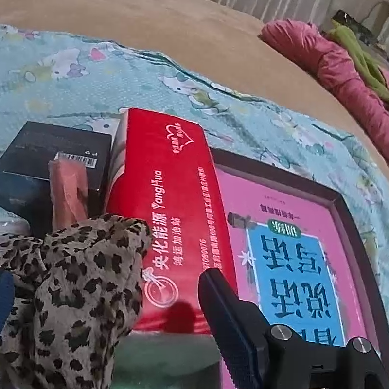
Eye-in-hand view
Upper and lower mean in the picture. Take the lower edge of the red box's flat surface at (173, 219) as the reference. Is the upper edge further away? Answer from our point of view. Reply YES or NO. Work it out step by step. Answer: Normal (right, down, forward): [0.36, -0.67, -0.64]
Result: YES
